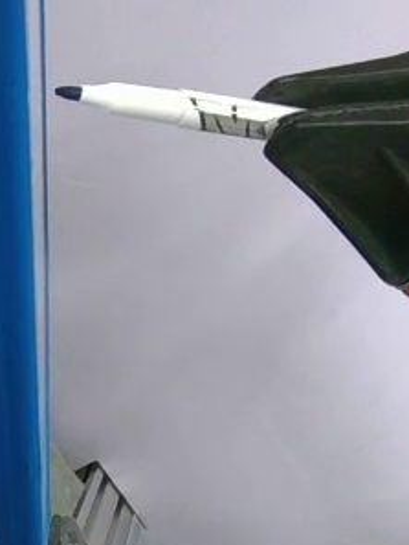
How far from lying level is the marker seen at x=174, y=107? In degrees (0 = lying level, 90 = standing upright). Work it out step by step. Ends: right x=294, y=126; left x=55, y=90
Axis, left to right (right, down, forward): [0.89, 0.09, 0.44]
Up: [0.85, -0.51, -0.15]
Result: 40 degrees.
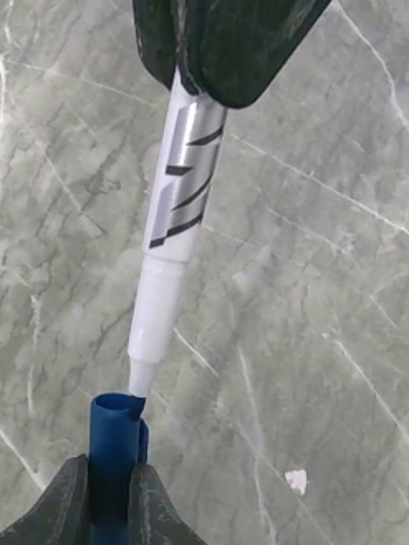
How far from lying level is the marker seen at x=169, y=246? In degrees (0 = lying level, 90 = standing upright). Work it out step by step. Ends: lower x=137, y=396; upper x=205, y=79
Axis, upper to lower (right, down, forward): [-0.23, 0.92, 0.31]
Up: [0.20, -0.39, -0.90]
Result: 43 degrees.
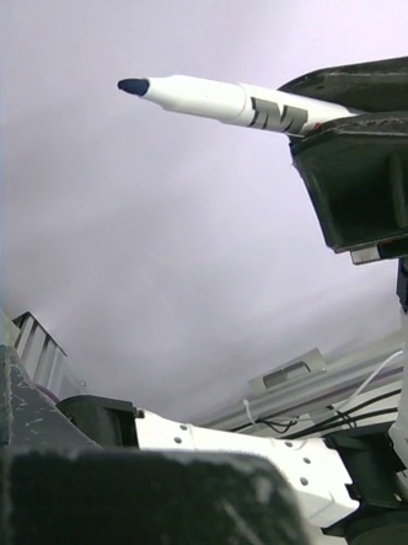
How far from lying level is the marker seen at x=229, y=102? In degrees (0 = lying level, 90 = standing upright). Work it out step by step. Ends: right x=355, y=125; left x=118, y=82
Axis, left to right (right, down, forward): [0.69, -0.01, 0.72]
Up: [0.86, -0.50, -0.11]
Result: 31 degrees.
